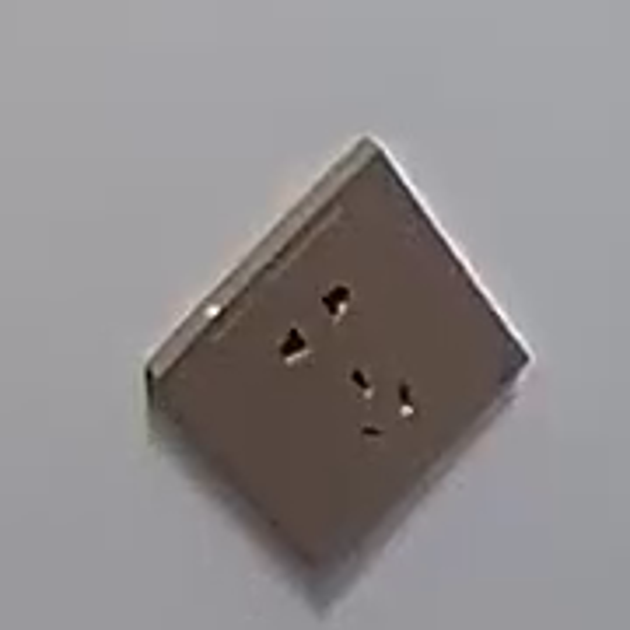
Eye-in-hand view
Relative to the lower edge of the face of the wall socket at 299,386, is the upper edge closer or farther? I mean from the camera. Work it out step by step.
Normal (right, down, forward): x=0.37, y=0.37, z=-0.85
Result: closer

